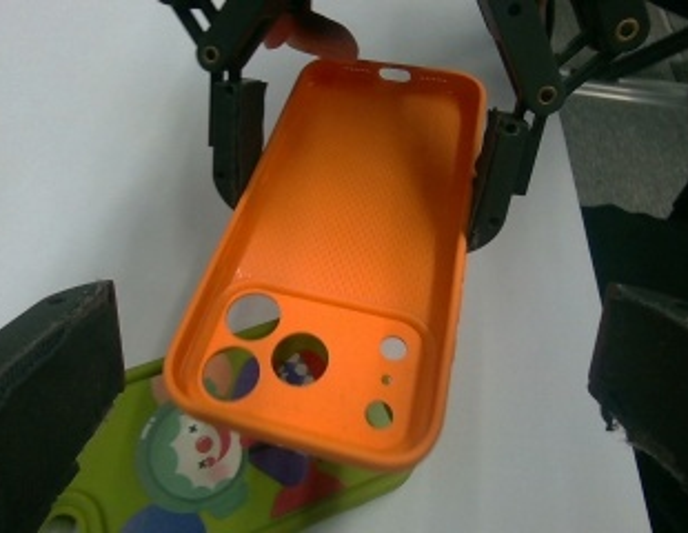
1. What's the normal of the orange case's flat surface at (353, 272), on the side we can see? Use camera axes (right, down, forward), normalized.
x=0.00, y=-0.51, z=-0.86
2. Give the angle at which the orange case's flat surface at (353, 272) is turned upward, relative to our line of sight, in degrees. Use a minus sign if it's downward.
30
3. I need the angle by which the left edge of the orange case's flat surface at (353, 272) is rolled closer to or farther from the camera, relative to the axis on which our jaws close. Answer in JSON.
{"direction": "farther", "degrees": 3}
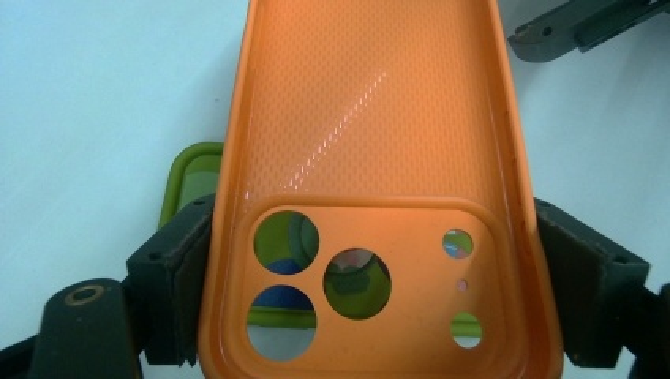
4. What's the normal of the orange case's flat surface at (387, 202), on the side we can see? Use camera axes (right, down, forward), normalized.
x=-0.01, y=-0.35, z=-0.94
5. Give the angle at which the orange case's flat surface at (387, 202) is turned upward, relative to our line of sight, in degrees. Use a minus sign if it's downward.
18
